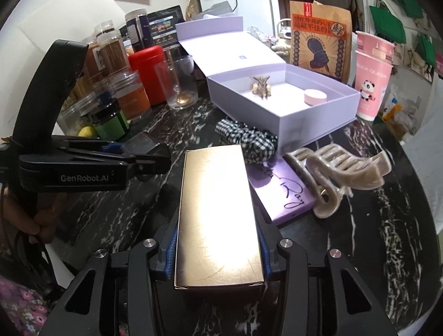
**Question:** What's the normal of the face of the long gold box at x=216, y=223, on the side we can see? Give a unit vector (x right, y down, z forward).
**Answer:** x=-0.09, y=-0.65, z=-0.75

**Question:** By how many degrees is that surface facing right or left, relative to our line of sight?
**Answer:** 7 deg left

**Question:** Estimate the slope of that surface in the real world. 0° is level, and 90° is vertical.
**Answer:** 4 deg

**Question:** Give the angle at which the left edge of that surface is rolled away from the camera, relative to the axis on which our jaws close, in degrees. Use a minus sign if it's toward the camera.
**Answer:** 6

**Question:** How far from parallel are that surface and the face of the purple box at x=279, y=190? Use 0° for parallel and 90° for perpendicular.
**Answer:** 4 deg

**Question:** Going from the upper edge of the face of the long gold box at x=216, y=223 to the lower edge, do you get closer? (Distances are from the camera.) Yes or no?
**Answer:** yes

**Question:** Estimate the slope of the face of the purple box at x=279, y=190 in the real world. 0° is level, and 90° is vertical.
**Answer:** 0 deg

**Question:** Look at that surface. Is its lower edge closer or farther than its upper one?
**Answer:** closer

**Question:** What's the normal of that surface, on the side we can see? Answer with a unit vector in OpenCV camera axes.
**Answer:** x=-0.14, y=-0.68, z=-0.72

